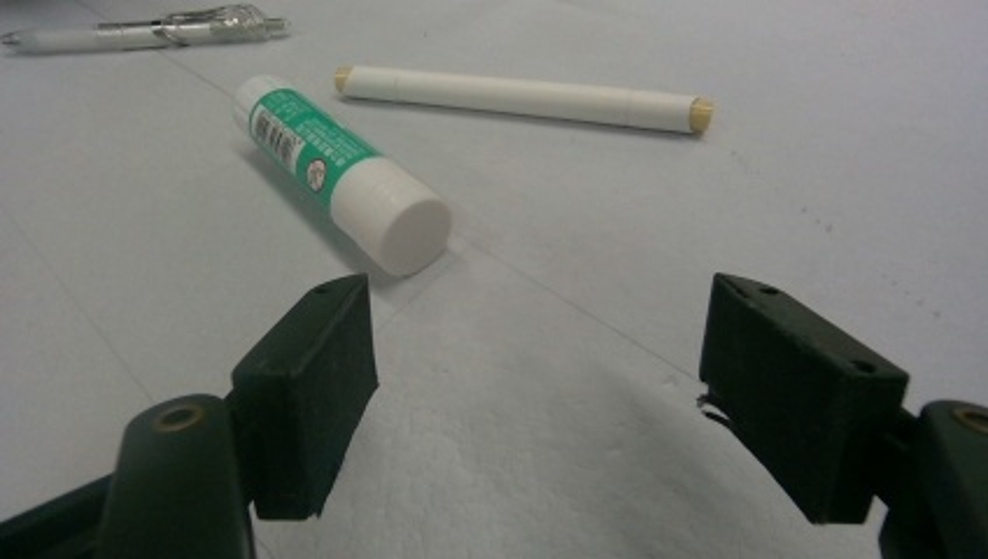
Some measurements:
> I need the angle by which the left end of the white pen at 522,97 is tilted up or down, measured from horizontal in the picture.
Up by 6 degrees.
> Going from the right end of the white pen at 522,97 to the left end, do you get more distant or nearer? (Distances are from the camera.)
More distant.
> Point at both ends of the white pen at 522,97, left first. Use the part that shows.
336,79 and 711,116
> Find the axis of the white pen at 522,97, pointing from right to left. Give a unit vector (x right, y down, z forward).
x=-0.96, y=-0.17, z=0.21
